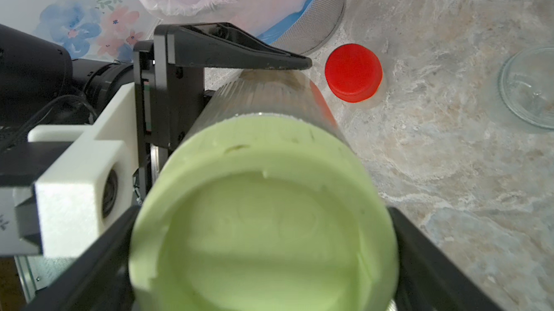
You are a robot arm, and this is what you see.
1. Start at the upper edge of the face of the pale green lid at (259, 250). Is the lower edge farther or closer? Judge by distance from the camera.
farther
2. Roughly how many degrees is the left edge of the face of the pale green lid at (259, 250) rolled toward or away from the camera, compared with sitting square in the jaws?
away by 1°
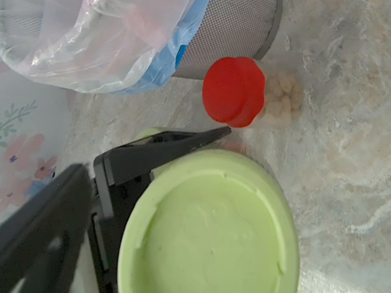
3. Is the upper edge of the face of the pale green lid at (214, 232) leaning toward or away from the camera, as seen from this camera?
toward
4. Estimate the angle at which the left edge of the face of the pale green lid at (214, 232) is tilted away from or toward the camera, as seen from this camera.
away by 15°
